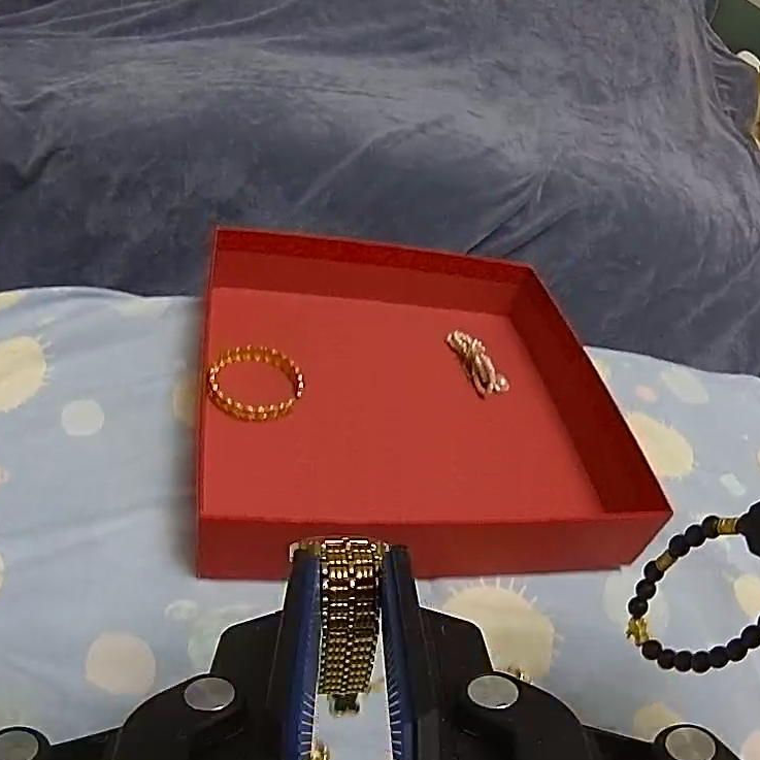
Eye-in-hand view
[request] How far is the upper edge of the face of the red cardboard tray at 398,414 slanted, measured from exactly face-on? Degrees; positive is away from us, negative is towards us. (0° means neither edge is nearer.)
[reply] 46
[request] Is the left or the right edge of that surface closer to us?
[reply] left
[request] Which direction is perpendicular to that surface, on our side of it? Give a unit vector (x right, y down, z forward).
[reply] (0.24, -0.73, -0.64)
